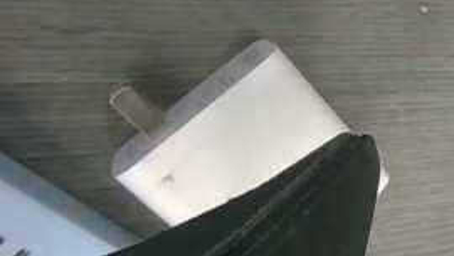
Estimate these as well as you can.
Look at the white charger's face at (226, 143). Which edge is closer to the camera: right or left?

the left edge

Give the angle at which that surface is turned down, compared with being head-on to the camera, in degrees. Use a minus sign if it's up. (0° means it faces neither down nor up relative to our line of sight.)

12

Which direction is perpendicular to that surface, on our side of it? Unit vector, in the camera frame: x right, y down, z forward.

(0.14, 0.19, -0.97)

